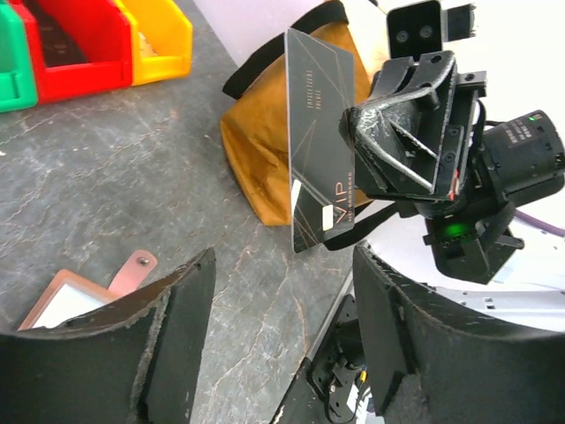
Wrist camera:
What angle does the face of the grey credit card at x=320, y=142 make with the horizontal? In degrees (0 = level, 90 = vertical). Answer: 30 degrees.
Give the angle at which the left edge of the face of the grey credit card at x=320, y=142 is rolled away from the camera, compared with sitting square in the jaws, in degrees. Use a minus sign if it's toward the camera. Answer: -53
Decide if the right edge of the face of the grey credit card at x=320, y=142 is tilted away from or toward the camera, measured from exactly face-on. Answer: Away.
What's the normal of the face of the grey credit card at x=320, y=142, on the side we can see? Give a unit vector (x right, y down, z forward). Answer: (0.79, 0.06, -0.60)
